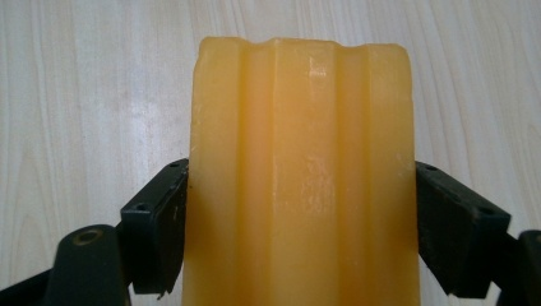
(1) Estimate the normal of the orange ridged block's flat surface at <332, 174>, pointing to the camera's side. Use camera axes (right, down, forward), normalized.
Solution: [0.07, -0.12, -0.99]
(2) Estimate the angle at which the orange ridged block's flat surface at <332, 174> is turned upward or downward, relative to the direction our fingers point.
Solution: Up by 25°.
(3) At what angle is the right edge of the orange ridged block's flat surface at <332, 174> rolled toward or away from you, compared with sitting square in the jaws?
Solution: Away by 3°.
